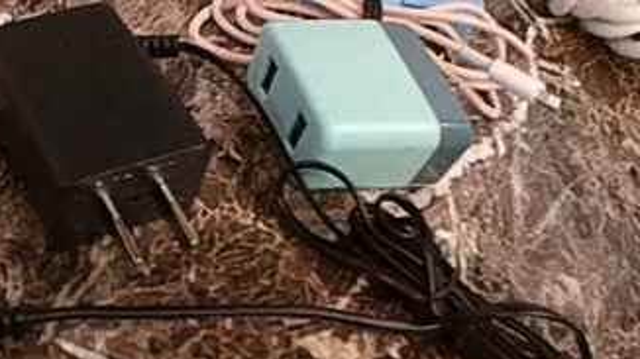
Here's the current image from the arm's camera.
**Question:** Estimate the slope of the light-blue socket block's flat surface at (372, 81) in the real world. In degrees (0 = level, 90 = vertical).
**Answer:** 5 degrees

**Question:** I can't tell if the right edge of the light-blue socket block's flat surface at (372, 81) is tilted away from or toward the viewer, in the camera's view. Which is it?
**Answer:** away

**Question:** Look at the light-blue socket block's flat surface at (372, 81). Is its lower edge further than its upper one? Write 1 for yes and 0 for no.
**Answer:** 0

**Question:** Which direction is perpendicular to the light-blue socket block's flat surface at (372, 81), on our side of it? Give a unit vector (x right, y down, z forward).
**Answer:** x=0.33, y=-0.53, z=-0.78

